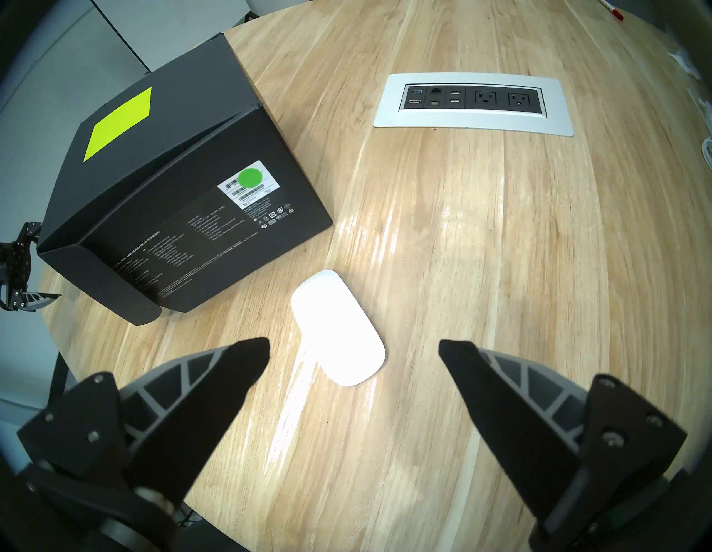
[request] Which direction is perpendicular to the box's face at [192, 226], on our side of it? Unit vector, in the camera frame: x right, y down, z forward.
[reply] (0.49, 0.76, -0.44)
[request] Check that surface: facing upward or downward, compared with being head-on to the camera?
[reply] Down.
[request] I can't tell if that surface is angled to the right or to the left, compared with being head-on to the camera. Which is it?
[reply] Right.
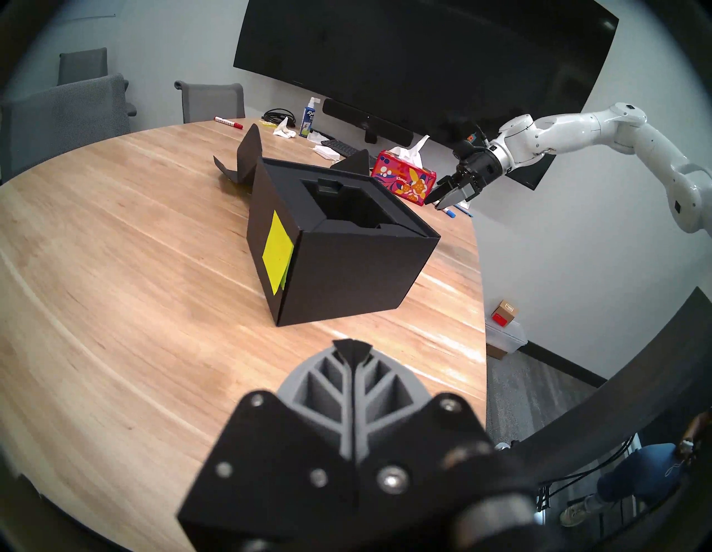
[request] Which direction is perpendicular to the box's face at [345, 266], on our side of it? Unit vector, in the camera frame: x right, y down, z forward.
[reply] (0.44, 0.66, -0.61)
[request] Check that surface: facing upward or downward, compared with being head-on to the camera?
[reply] Down.
